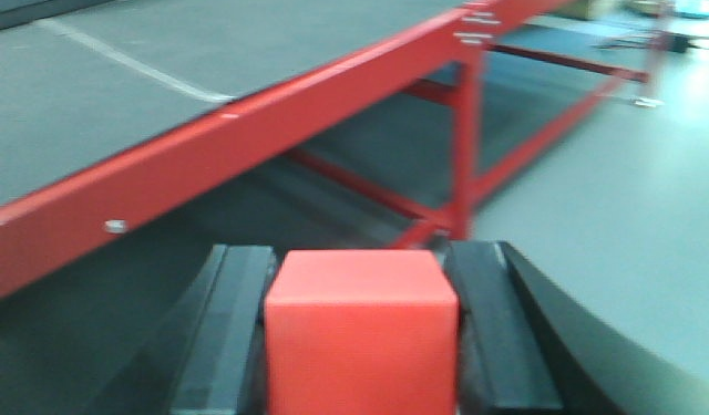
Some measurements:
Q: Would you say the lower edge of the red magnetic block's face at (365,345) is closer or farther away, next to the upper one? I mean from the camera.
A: Farther away
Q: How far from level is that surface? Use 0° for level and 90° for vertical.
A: 71 degrees
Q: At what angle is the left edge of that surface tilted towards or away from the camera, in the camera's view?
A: Towards the camera by 1 degree
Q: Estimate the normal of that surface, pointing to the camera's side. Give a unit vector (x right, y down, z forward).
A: (0.00, 0.32, -0.95)
